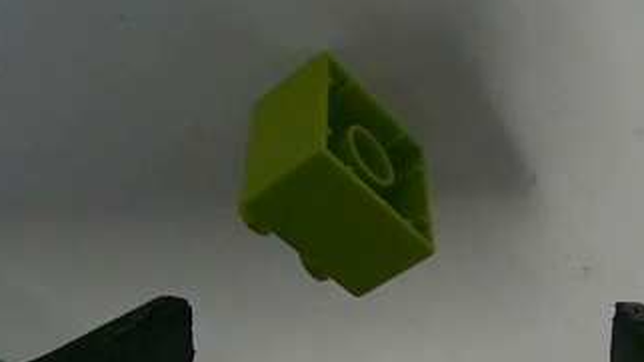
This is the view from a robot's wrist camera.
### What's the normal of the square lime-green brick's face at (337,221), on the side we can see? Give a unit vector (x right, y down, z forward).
(-0.04, 0.62, -0.78)

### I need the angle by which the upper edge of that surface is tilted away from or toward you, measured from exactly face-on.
toward me by 41°

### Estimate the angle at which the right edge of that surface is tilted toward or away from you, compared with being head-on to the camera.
toward me by 2°

